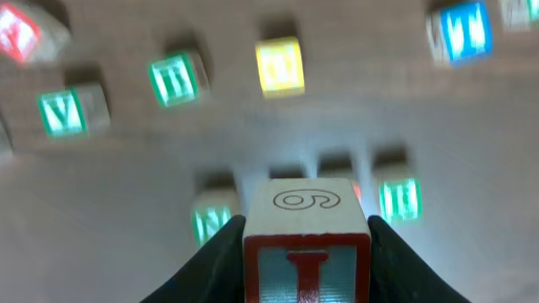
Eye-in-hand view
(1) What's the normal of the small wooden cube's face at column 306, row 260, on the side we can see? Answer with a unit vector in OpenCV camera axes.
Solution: (-0.10, 0.20, -0.97)
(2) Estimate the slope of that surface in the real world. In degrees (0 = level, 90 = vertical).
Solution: 6°.
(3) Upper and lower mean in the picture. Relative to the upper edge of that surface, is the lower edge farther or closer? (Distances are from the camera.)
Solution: Farther.
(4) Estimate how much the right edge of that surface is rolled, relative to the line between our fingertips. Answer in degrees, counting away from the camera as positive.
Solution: 0
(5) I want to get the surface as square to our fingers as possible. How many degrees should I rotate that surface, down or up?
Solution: Turn it down by 21°.
